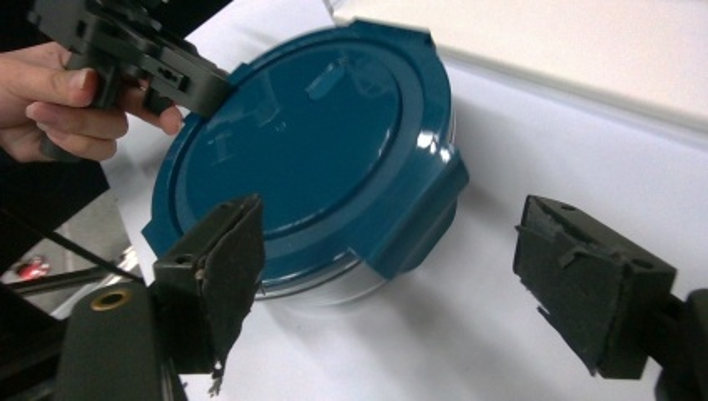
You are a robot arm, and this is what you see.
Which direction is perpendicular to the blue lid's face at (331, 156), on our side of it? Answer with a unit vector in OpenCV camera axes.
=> (-0.39, -0.49, -0.78)
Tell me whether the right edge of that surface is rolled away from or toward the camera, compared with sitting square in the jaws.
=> toward
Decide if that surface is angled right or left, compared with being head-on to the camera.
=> left
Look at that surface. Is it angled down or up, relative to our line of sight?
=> up
